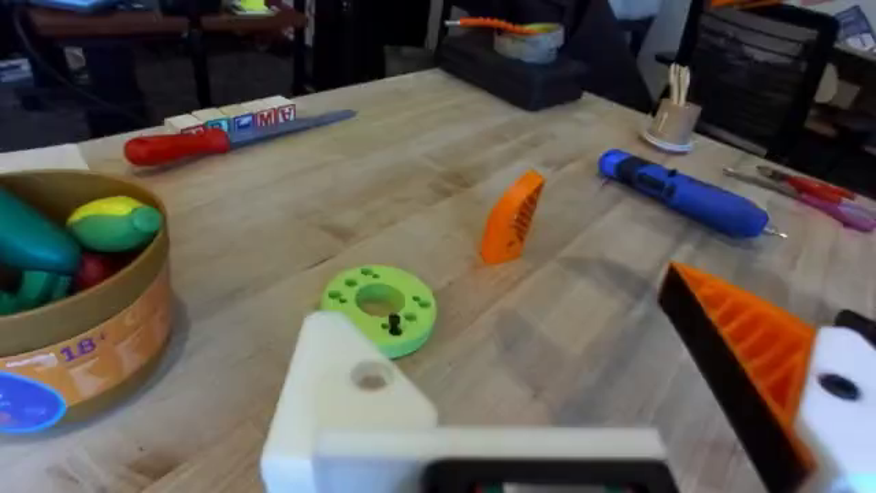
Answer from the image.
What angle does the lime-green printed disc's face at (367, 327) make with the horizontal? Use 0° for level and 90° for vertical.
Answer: 1°.
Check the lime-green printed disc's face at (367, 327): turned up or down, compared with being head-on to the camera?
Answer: Up.
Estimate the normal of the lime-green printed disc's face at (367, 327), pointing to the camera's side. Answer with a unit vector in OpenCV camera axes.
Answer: [0.17, -0.80, -0.58]
